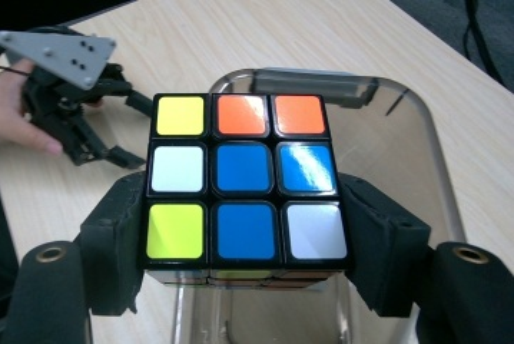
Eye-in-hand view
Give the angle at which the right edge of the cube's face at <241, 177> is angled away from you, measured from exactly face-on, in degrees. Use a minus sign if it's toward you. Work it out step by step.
Normal (right, down, forward): x=0.14, y=-0.41, z=-0.90
Result: 6
